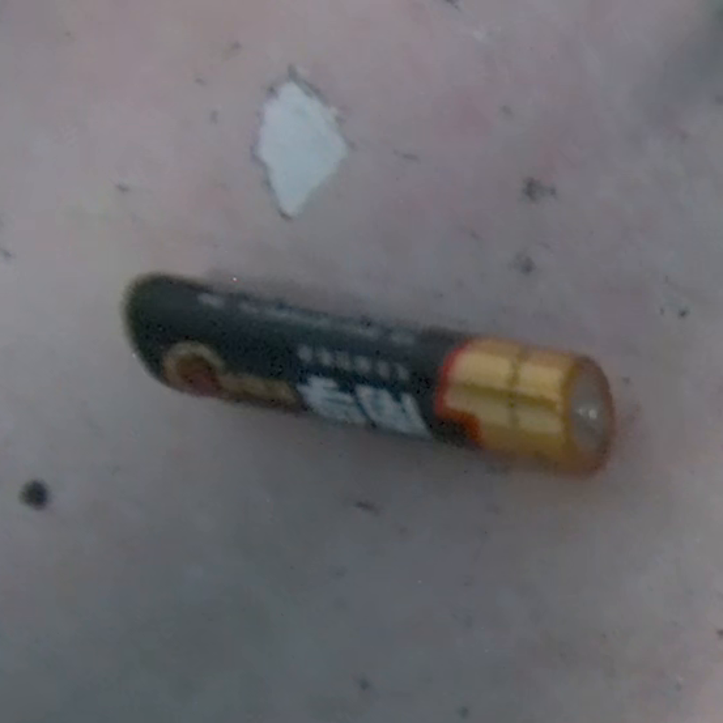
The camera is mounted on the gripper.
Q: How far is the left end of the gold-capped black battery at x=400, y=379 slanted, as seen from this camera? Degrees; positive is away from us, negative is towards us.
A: 38
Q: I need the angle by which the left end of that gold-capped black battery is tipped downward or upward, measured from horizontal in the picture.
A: 12 degrees up
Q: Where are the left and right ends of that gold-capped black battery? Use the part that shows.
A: x=123, y=321 and x=613, y=425
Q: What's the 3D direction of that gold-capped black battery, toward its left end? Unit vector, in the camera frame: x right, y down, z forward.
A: [-0.78, -0.06, 0.63]
